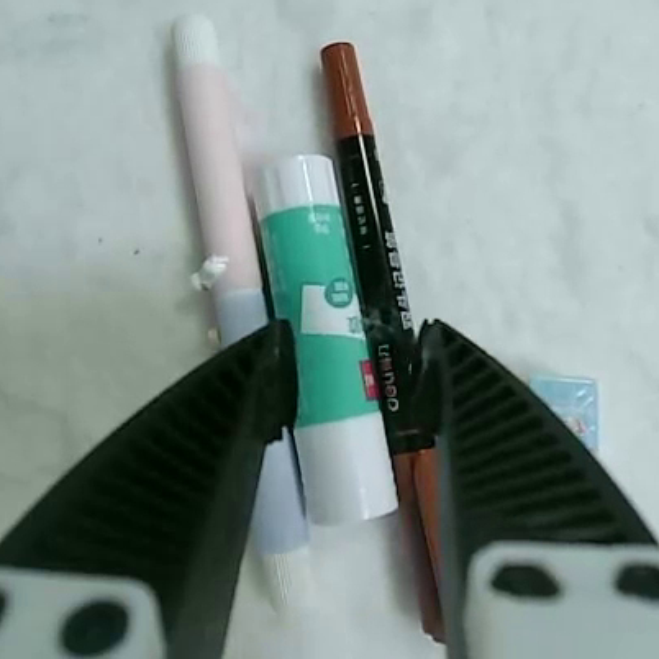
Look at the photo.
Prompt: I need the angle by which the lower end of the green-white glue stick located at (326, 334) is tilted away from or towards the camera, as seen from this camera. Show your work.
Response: Ends: lower (360, 521); upper (293, 155)
Axis, upper to lower (right, down, forward): [0.18, 0.98, -0.06]
Result: Towards the camera by 3 deg

